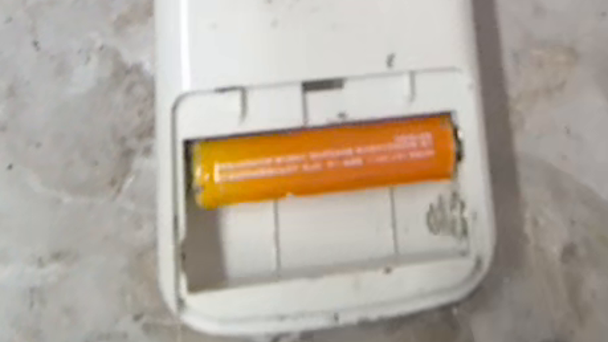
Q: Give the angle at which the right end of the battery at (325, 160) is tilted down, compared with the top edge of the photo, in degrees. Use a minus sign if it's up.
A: -7
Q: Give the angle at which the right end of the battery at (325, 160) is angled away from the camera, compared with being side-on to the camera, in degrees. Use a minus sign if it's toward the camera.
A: 1
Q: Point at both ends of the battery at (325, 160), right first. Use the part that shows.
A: (456, 143) and (189, 177)
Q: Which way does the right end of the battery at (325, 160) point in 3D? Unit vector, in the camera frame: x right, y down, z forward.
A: [1.00, -0.10, -0.01]
